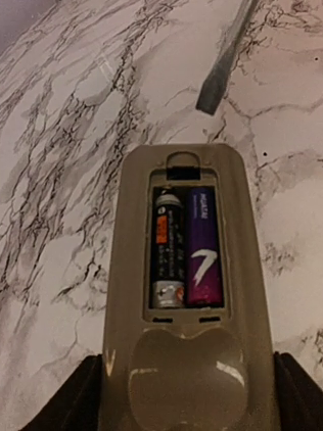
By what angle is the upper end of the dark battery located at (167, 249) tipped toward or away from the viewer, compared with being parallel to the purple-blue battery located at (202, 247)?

0°

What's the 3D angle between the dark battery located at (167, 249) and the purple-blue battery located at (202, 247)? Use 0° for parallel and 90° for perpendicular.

2°

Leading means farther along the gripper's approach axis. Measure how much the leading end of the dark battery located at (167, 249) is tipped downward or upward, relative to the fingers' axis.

upward by 27°

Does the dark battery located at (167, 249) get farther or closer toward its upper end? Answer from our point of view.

farther

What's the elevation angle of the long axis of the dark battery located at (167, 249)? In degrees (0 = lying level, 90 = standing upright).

0°

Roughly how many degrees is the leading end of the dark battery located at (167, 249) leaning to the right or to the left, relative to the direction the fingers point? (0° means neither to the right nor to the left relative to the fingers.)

to the left by 2°

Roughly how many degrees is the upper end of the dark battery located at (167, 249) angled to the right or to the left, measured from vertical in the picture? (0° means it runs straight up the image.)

0°

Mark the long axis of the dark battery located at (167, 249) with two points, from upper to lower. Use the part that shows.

(167, 190) and (168, 308)

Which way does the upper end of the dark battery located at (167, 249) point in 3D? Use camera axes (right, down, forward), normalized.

x=0.01, y=-0.81, z=0.59

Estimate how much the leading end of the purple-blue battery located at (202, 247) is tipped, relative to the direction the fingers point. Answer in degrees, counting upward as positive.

27

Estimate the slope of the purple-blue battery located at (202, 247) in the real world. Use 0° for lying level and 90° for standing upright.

1°

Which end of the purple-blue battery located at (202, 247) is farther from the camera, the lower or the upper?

the upper end

